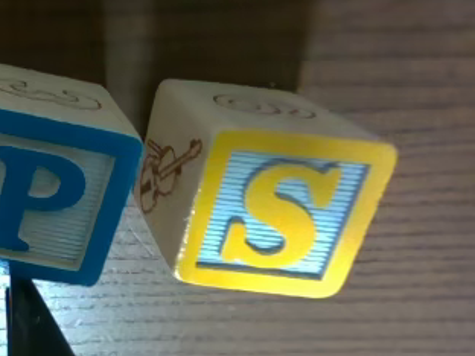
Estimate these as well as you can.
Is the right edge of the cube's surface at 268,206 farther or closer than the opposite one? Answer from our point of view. farther
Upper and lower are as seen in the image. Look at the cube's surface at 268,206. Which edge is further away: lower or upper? the lower edge
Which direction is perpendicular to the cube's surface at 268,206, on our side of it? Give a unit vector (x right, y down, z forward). x=0.40, y=0.41, z=-0.82
